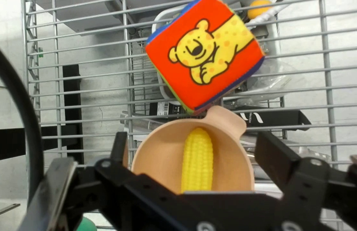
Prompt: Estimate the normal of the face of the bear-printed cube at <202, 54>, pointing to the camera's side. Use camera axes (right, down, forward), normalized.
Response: [-0.07, -0.03, -1.00]

